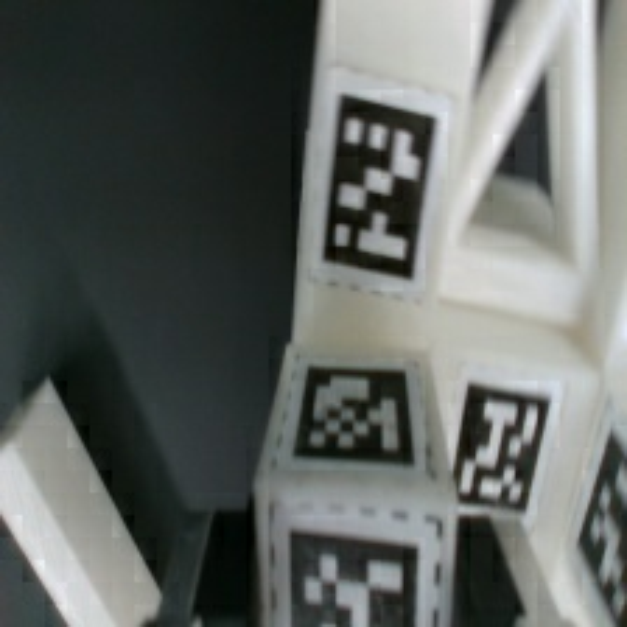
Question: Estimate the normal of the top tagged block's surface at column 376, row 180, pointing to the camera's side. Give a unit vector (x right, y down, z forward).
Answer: x=0.02, y=0.38, z=-0.92

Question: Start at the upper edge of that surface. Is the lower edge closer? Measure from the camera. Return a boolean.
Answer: False

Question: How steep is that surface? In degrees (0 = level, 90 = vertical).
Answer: 4 degrees.

